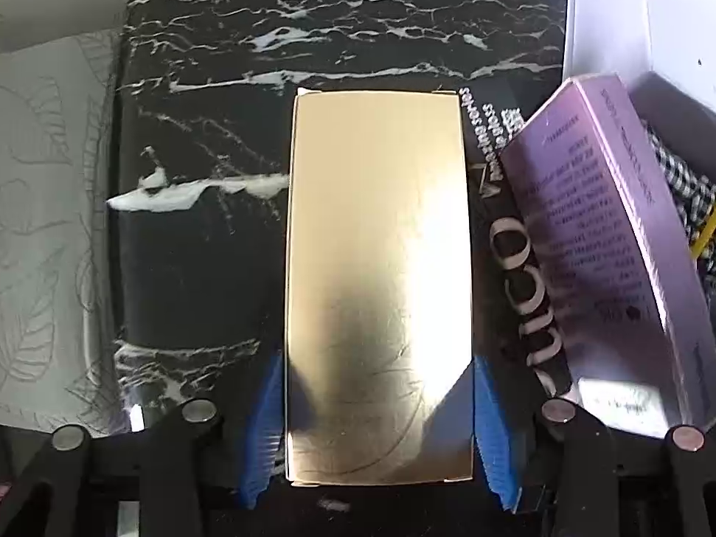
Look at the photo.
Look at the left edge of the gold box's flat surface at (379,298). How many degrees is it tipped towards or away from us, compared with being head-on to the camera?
3 degrees towards.
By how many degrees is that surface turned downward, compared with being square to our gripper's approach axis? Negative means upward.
-30
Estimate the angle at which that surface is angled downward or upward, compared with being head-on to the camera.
3 degrees up.
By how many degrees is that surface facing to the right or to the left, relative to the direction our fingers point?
2 degrees right.
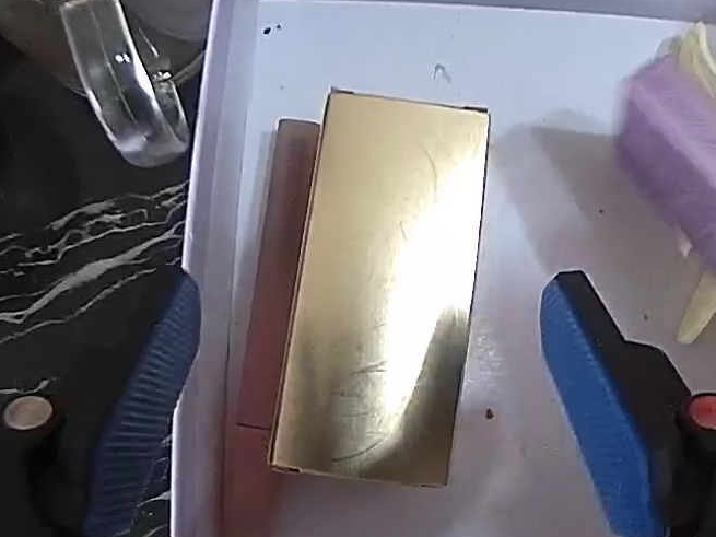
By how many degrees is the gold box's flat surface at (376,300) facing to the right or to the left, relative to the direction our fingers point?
1 degree left.
